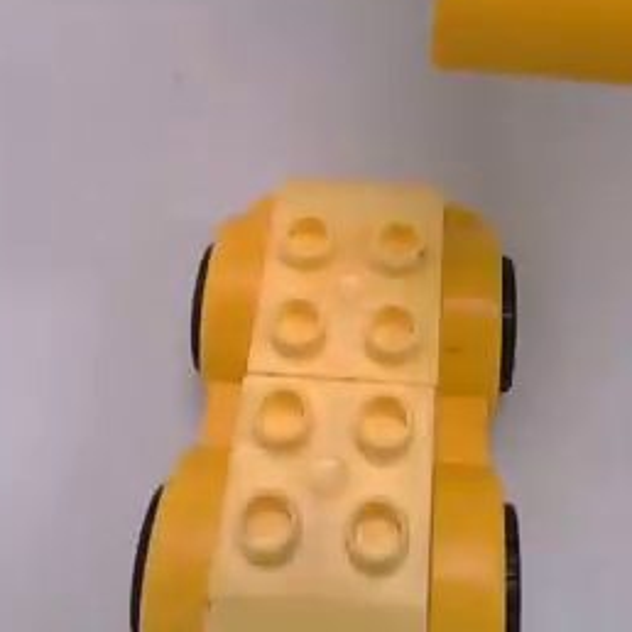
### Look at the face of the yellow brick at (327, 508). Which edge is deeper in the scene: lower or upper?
The upper edge

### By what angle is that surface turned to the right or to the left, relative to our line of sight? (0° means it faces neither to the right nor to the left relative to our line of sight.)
To the left by 4 degrees

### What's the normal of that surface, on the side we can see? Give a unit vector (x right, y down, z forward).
[-0.08, -0.44, -0.89]

